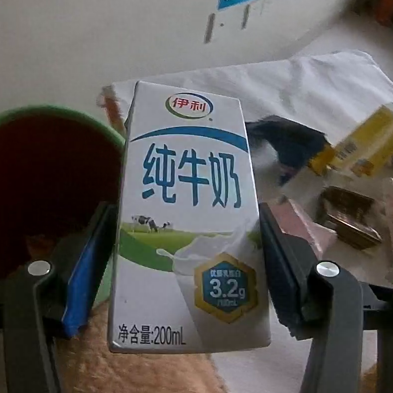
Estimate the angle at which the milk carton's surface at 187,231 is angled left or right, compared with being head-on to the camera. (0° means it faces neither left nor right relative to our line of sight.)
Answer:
Right by 14°
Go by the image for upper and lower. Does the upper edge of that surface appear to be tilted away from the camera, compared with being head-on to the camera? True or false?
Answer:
True
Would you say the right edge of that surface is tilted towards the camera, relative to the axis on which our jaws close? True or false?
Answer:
False
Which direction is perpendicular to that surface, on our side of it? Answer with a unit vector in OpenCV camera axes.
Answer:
(0.25, -0.45, -0.86)
